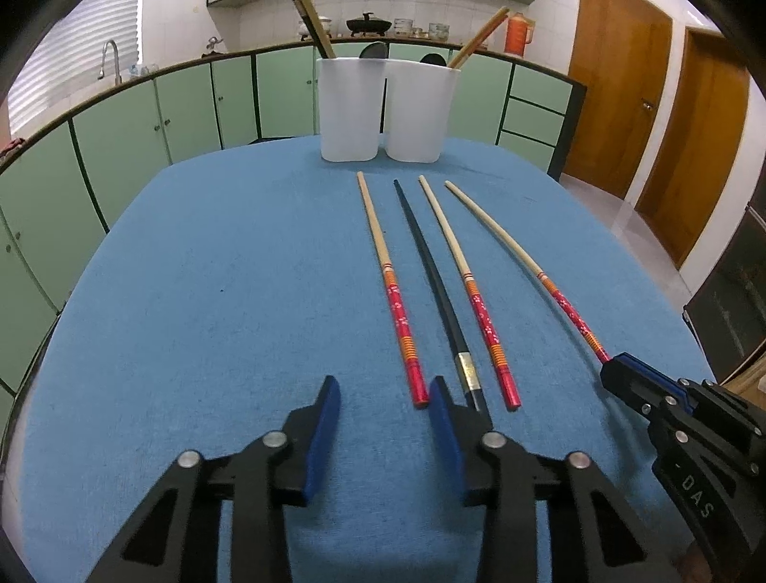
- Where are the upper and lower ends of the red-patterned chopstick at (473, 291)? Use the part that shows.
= (420, 175) and (514, 410)
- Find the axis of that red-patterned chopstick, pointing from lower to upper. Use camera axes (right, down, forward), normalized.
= x=-0.09, y=-0.72, z=0.69
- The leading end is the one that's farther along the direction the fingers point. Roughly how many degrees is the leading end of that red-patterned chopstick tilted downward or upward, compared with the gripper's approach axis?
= up by 35 degrees
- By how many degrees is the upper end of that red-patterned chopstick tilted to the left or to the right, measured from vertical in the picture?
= left by 22 degrees
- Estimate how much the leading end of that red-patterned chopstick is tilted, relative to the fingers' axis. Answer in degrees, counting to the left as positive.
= 7
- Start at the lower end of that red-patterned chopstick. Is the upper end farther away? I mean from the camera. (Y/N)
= Y
